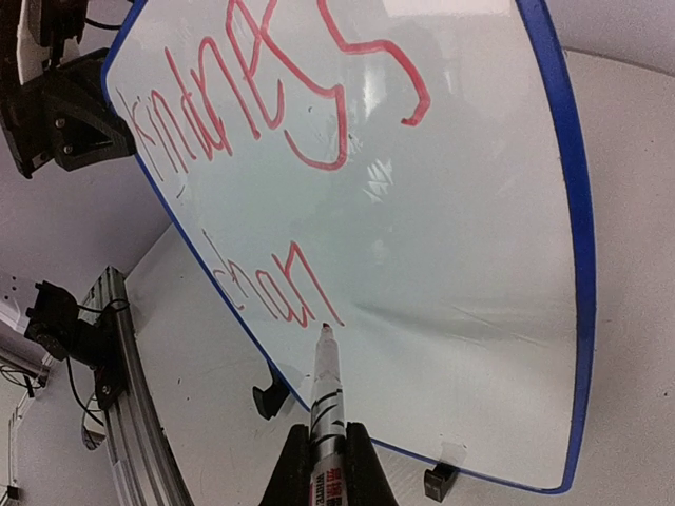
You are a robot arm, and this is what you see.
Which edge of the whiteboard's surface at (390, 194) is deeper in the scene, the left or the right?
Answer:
The left edge
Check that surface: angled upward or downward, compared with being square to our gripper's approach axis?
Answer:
Down
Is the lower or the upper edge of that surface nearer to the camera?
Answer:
The upper edge
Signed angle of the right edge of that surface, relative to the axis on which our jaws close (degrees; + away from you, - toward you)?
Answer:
-34
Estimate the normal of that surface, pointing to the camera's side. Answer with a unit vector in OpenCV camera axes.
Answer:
(-0.55, 0.58, -0.60)
